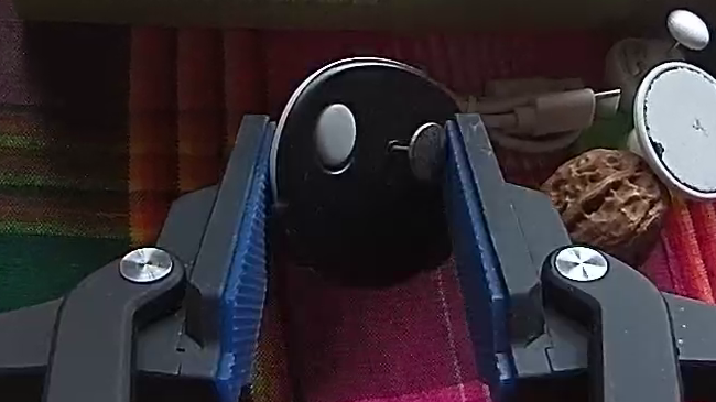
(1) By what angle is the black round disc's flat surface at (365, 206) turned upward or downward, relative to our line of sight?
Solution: down by 14 degrees
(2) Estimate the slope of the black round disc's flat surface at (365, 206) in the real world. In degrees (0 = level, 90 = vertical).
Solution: 29 degrees
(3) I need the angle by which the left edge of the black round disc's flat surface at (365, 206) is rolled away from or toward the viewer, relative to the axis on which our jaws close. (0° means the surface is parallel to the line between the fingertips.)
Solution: toward by 18 degrees
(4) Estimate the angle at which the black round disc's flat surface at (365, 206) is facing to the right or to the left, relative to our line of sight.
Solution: right by 20 degrees
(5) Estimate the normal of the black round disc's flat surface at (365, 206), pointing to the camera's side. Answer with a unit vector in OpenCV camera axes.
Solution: x=0.33, y=0.23, z=-0.92
